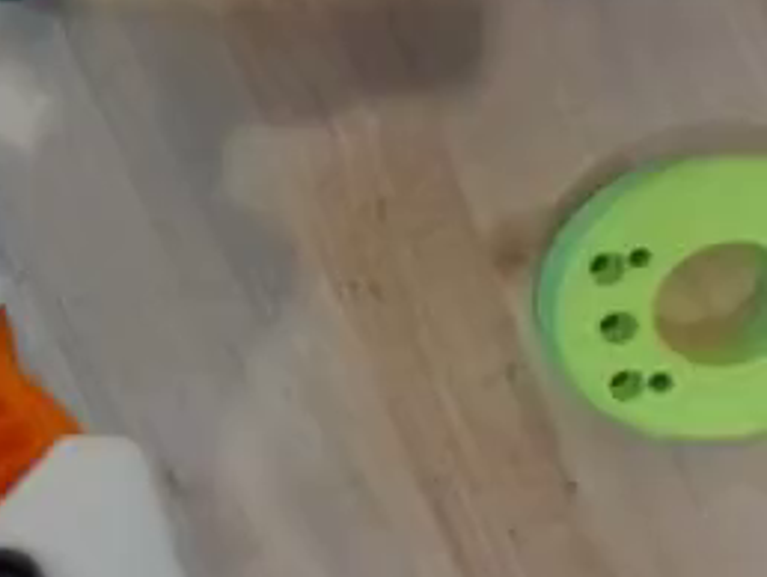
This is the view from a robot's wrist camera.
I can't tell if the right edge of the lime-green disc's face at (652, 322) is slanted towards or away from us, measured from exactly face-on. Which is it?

Away.

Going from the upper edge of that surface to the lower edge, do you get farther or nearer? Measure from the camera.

Farther.

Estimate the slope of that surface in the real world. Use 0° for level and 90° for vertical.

2 degrees.

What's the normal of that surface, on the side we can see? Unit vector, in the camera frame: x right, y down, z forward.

[0.25, 0.12, -0.96]

